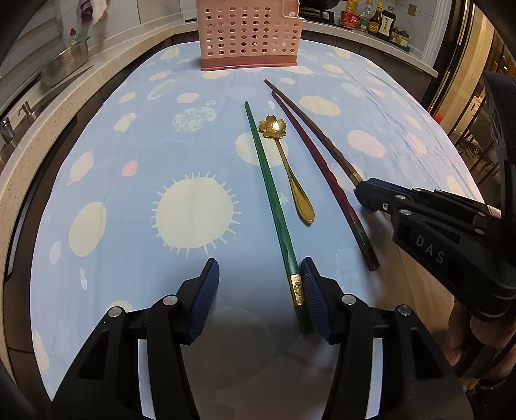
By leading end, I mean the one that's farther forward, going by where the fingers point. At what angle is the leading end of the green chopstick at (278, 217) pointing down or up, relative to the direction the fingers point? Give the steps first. Ends: upper (245, 101); lower (307, 334)
Axis, lower to upper (right, down, forward): x=-0.19, y=-0.86, z=0.48
Fingers: x=-0.01, y=-0.27, z=0.96
Result: 45° up
